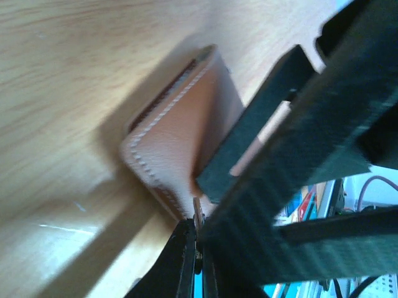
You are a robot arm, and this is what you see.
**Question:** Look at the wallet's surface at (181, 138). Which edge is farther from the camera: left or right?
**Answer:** The right edge.

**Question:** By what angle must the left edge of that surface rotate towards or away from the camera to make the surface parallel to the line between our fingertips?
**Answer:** Turn it 49° away from the camera.

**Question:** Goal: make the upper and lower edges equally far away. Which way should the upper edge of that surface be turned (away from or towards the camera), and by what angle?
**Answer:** Turn it 6° towards the camera.

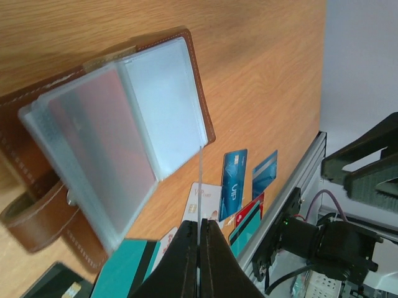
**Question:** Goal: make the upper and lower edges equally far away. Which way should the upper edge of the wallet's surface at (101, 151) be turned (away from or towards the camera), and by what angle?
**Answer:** Turn it 2° towards the camera.

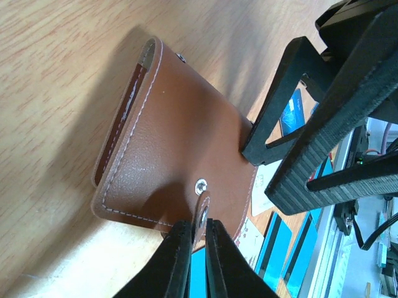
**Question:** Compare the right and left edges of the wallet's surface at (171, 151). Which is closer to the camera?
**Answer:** The left edge.

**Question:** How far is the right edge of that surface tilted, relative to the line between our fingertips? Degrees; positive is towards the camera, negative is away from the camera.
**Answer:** -50

